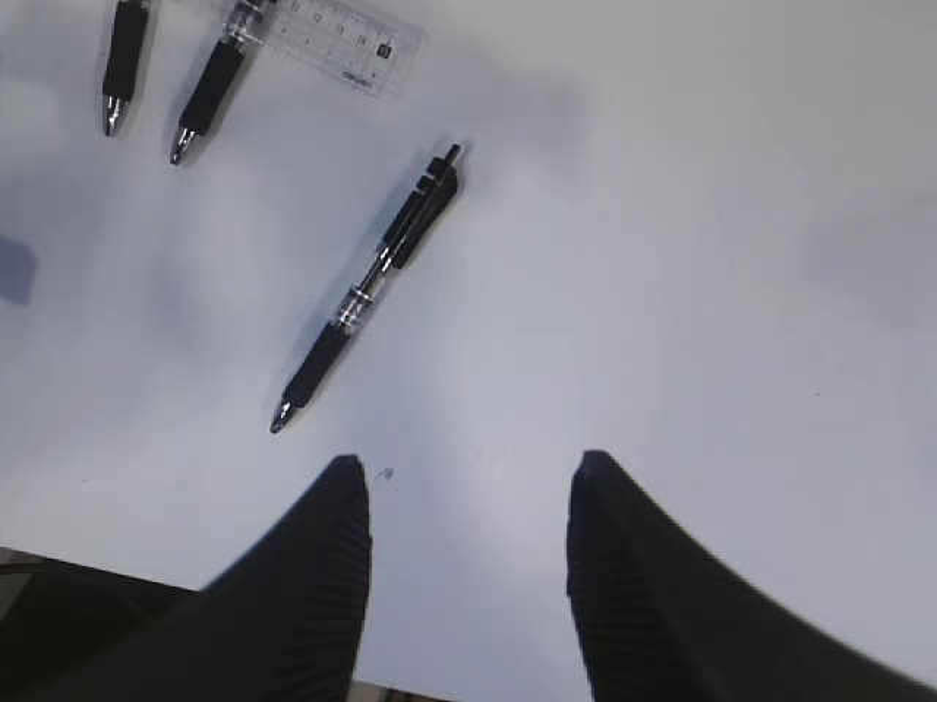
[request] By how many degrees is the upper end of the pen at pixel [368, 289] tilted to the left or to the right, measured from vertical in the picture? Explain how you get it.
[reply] Ends: upper [462, 148]; lower [271, 432]
Result: right by 34 deg
